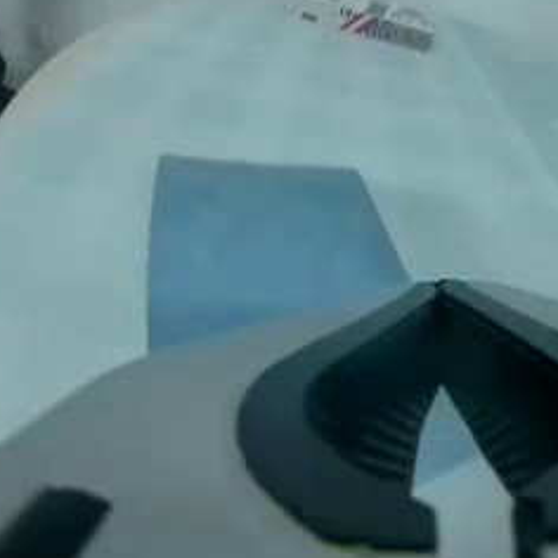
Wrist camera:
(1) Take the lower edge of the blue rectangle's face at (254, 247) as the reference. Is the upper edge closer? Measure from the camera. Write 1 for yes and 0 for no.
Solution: 0
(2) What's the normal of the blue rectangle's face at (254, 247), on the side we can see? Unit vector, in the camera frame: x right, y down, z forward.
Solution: (0.02, -0.53, -0.85)
